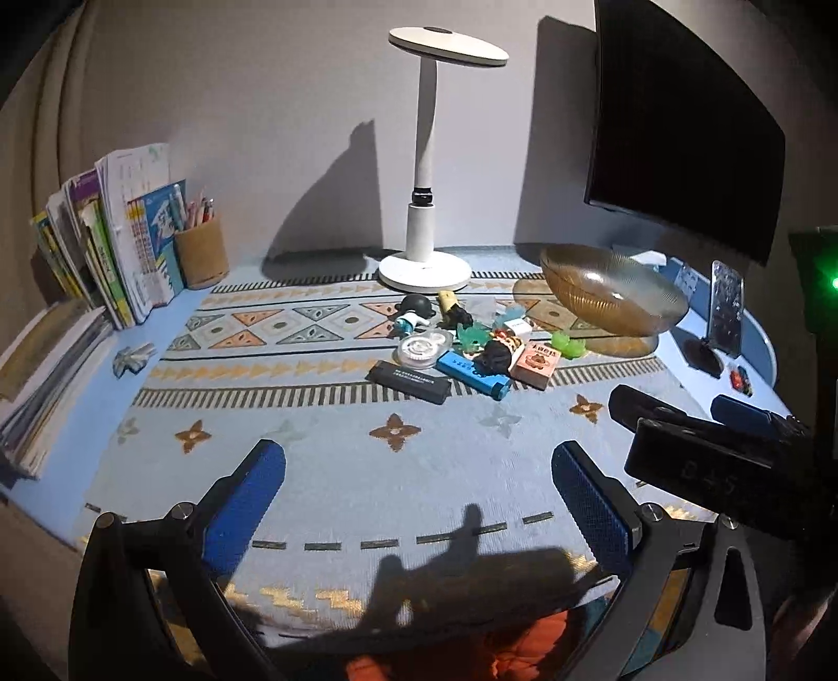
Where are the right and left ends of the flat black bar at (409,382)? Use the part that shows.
(450,396) and (369,368)
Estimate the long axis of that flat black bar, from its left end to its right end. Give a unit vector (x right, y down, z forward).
x=0.91, y=0.26, z=-0.31
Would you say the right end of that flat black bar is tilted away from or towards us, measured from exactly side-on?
towards
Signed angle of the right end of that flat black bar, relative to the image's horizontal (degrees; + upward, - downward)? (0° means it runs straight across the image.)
-19
